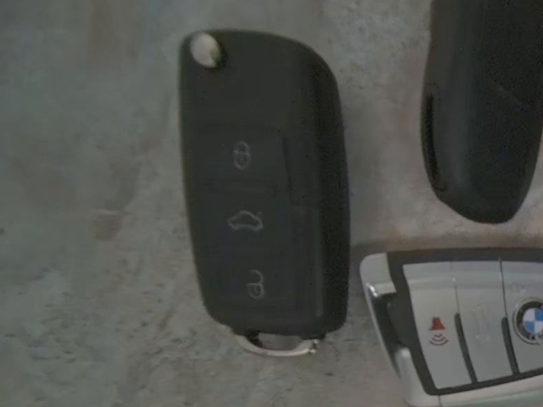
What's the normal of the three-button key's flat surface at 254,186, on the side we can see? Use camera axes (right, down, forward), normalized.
x=-0.62, y=-0.16, z=-0.77
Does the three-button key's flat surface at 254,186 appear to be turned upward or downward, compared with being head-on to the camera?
Upward.
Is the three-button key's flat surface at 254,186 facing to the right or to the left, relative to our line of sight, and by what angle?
40° to the left.
